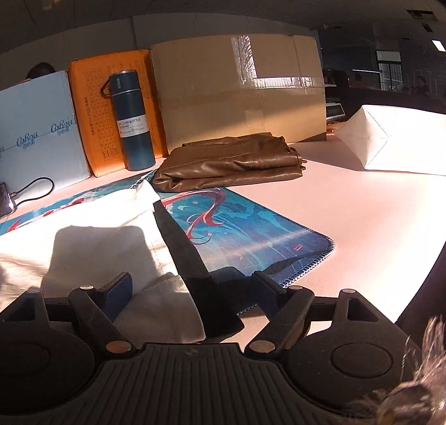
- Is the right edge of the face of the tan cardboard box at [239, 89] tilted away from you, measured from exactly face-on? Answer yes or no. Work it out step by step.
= Normal (right, down, forward): x=0.16, y=0.42, z=-0.90
Result: Yes
